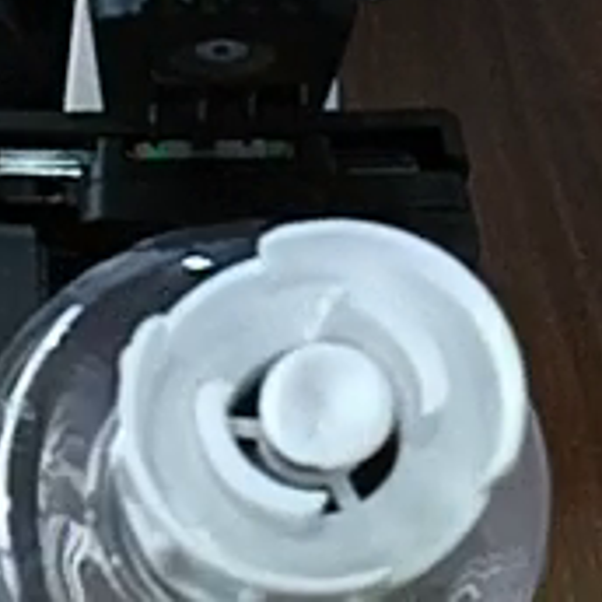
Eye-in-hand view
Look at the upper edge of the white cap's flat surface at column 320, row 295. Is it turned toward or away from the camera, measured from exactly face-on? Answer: Away
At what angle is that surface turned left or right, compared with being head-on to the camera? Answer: Right by 7 degrees
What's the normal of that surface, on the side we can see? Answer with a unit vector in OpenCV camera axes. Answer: [0.11, -0.15, -0.98]
